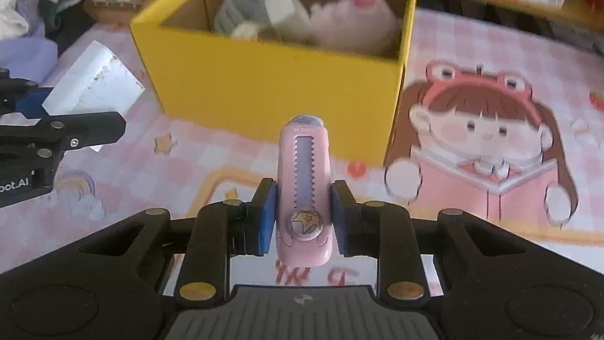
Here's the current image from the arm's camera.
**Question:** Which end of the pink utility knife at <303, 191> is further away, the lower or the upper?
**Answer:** Upper

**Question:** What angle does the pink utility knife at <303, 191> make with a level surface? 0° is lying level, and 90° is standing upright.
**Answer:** 9°

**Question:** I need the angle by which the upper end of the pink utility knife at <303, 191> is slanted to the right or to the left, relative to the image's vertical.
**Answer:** 0°

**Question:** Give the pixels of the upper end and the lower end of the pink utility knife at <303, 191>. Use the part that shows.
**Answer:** <302, 115> and <303, 266>

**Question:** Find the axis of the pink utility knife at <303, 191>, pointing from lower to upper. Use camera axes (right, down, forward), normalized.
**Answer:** [0.00, -0.91, 0.42]

